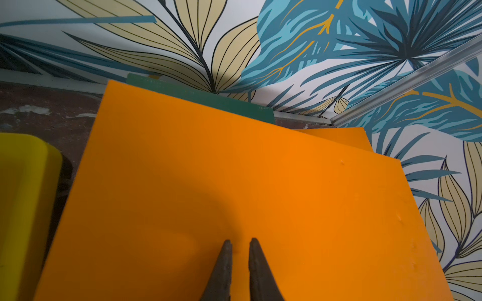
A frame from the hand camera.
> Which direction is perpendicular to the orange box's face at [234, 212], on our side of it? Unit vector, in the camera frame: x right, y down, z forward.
(0.44, -0.36, -0.82)
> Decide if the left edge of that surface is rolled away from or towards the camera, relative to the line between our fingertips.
towards
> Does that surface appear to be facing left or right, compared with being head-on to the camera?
right
